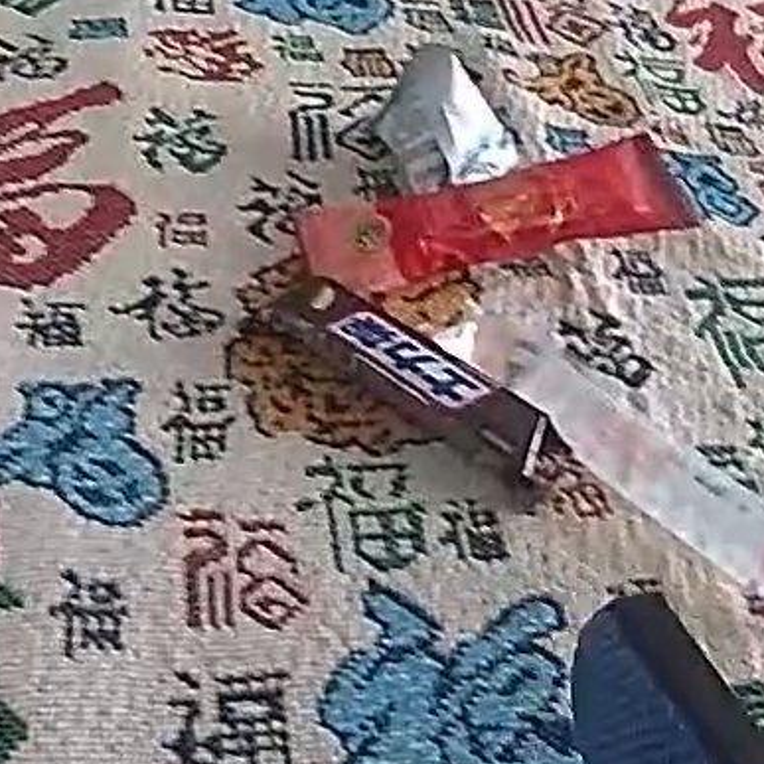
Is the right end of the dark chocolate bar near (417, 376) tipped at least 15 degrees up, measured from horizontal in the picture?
No
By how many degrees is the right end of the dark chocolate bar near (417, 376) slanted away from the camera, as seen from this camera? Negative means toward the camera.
-15
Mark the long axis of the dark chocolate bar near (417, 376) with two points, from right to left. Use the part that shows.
(552, 467) and (281, 286)
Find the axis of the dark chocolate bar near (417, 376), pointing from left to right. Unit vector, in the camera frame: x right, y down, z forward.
(0.80, 0.54, -0.28)
